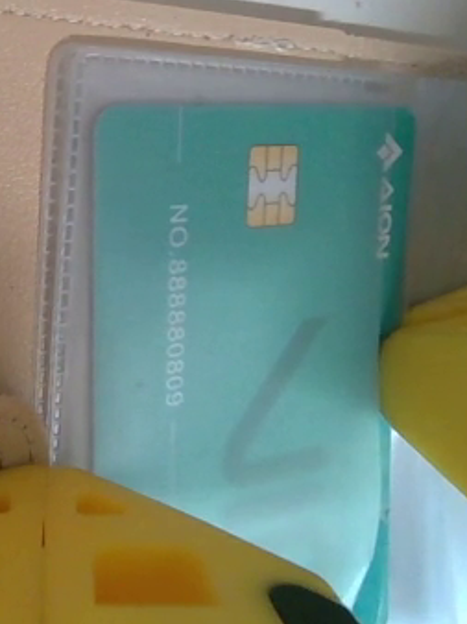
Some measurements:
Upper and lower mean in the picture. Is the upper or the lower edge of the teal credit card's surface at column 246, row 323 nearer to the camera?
upper
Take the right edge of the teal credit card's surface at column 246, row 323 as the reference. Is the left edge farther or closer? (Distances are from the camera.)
closer
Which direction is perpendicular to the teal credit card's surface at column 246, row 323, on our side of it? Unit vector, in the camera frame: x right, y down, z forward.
(0.59, 0.20, -0.78)
